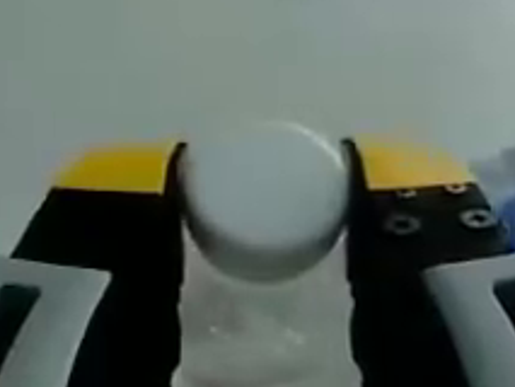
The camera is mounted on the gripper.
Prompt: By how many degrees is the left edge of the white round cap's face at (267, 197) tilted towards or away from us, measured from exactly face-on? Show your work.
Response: Normal (right, down, forward): x=-0.10, y=-0.14, z=-0.99
Result: away by 5°

